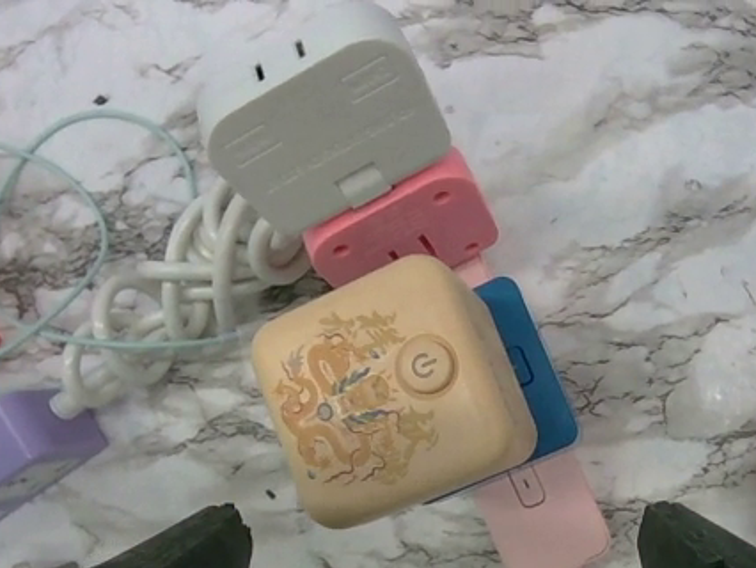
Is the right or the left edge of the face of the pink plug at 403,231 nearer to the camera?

Left.

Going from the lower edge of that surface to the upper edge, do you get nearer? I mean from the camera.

Yes.

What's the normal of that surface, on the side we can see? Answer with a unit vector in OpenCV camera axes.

[0.29, 0.80, -0.53]

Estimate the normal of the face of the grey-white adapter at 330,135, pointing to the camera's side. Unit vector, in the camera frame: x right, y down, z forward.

[0.25, 0.77, -0.59]

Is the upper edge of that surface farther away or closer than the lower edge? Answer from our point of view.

Closer.

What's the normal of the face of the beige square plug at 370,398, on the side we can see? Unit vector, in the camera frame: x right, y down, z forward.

[-0.33, -0.19, -0.92]

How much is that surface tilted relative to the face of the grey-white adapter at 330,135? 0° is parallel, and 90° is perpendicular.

72 deg.

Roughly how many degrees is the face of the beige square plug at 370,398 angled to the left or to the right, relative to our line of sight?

20 deg left.

